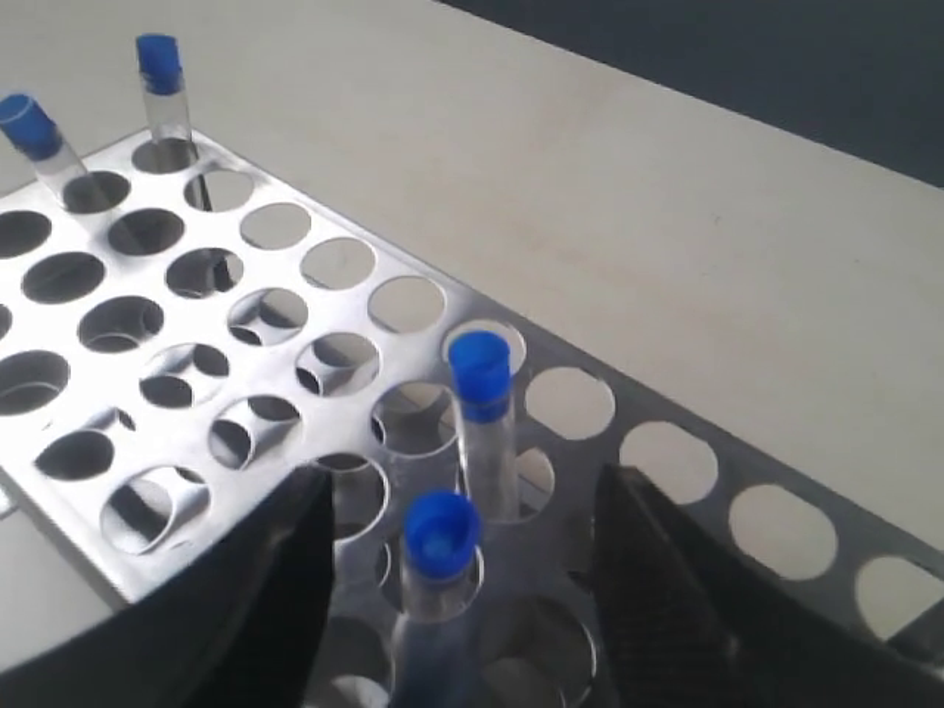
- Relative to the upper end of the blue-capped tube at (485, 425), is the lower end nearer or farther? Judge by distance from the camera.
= farther
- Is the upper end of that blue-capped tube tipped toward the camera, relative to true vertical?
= no
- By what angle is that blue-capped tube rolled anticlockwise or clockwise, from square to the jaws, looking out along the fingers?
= anticlockwise by 6 deg
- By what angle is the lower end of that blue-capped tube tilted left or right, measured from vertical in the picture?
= right by 5 deg
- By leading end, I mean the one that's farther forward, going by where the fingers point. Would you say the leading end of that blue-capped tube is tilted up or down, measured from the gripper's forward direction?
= down
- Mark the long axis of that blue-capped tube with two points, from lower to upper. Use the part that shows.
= (493, 523) and (478, 331)
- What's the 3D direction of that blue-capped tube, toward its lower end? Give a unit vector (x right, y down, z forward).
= x=0.07, y=0.75, z=0.65
